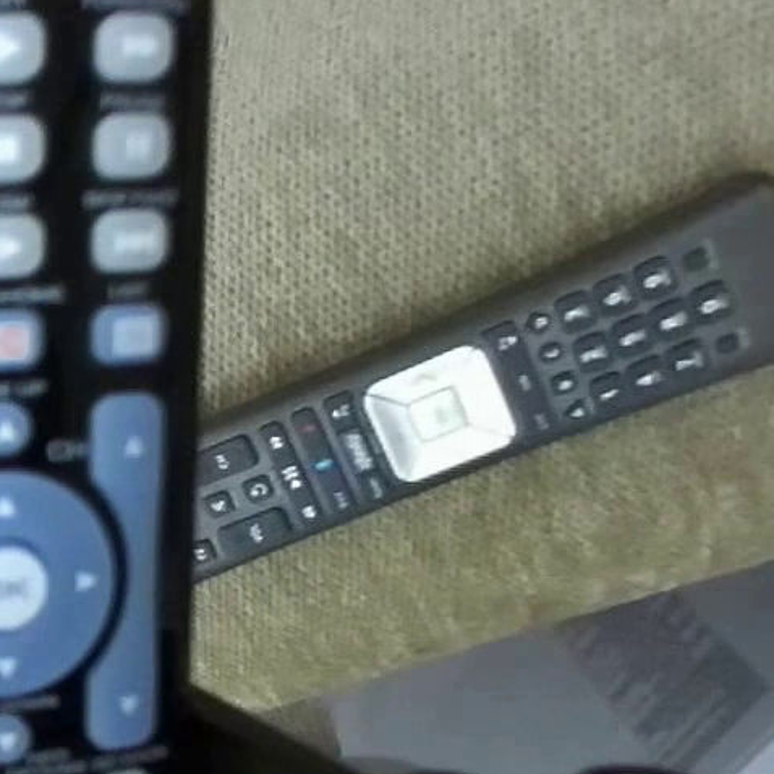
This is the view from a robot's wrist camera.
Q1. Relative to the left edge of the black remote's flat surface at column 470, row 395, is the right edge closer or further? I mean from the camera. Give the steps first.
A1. Normal (right, down, forward): [0.19, 0.23, -0.96]
Result: further

